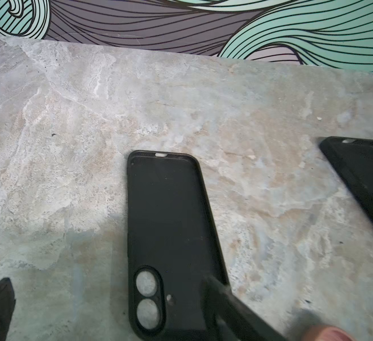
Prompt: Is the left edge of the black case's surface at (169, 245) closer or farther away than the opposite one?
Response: Closer.

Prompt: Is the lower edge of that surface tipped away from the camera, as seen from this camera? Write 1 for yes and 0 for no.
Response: 0

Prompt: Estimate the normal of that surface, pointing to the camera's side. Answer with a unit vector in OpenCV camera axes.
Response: (0.35, -0.57, -0.74)

